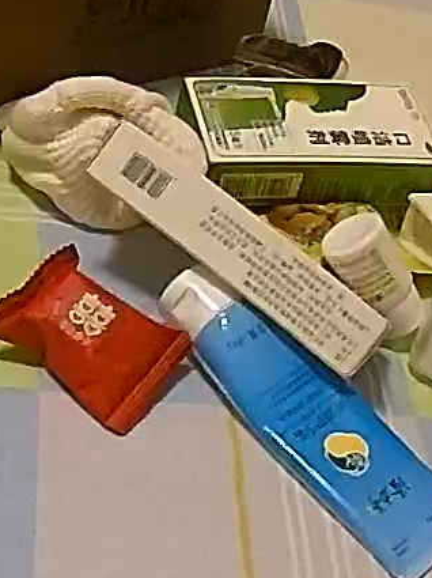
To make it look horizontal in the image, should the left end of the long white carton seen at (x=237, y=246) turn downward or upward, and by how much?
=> turn it down by 40°
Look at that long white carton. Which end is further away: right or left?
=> left
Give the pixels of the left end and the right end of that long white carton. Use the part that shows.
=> (x=102, y=137) and (x=368, y=359)
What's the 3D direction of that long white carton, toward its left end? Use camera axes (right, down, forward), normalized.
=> (-0.75, -0.64, 0.15)
